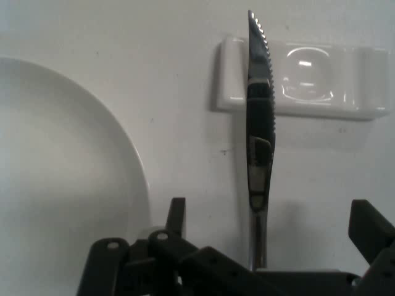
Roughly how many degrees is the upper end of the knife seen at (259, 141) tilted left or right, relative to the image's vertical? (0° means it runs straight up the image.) 0°
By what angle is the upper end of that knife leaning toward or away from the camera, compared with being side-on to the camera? 4° toward the camera
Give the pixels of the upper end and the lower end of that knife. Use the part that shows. (261, 10) and (259, 270)
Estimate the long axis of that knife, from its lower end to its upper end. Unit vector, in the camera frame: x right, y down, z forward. [-0.01, -1.00, -0.08]
